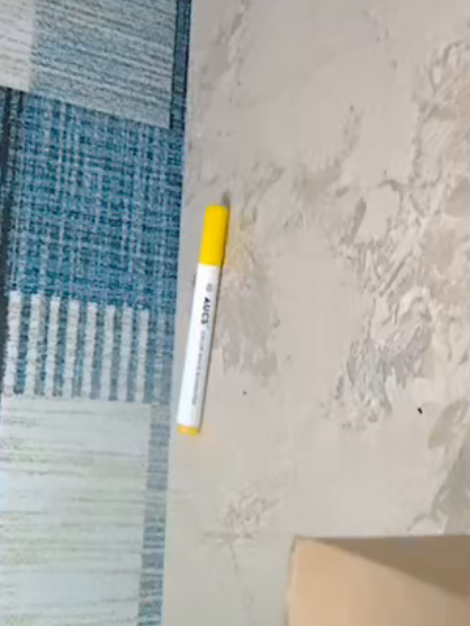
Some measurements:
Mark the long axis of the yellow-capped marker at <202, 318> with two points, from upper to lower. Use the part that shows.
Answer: <218, 203> and <186, 434>
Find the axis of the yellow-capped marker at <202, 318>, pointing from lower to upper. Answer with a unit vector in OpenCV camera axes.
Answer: [0.15, -0.99, -0.06]
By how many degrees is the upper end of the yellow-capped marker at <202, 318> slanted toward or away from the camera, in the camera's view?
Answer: toward by 4 degrees
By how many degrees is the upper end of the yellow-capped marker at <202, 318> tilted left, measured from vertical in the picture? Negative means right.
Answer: -8
